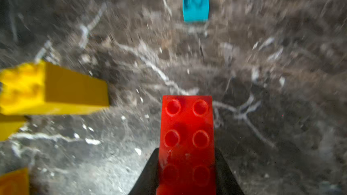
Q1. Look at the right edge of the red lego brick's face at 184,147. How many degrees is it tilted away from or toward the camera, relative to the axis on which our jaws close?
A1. 3° toward

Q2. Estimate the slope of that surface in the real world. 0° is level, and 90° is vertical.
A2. 8°

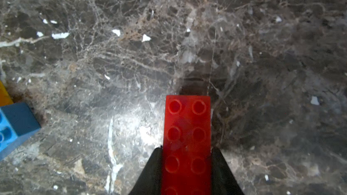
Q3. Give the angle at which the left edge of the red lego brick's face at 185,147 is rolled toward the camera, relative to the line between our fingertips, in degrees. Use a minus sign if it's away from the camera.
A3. 2

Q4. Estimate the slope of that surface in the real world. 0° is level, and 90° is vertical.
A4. 24°

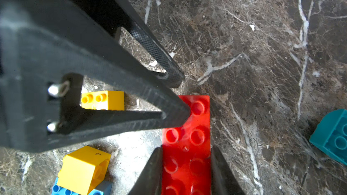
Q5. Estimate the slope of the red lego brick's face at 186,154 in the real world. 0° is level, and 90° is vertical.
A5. 6°

